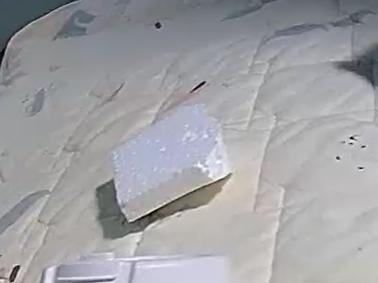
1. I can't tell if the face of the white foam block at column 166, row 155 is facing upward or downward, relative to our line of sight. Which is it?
Upward.
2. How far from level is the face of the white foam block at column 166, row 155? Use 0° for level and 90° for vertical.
8°.
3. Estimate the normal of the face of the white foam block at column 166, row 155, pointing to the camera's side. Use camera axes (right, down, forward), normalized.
x=-0.38, y=-0.76, z=-0.53
